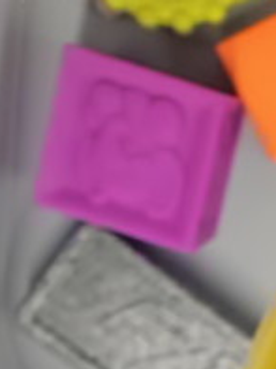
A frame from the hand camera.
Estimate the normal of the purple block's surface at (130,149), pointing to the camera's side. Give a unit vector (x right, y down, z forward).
x=-0.24, y=0.01, z=-0.97

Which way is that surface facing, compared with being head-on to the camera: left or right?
left

